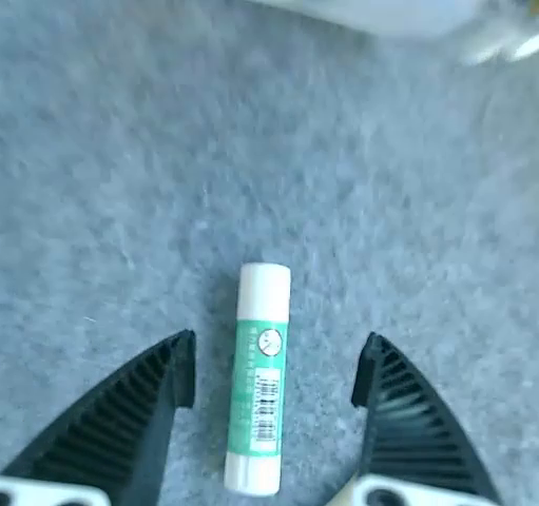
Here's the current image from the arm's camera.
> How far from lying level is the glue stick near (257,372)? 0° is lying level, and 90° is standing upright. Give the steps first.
Ends: upper (265,263); lower (248,494)
Axis, lower to upper (right, down, forward): (0.07, -0.96, 0.29)
Up: (0.17, -0.23, -0.96)
Result: 2 degrees
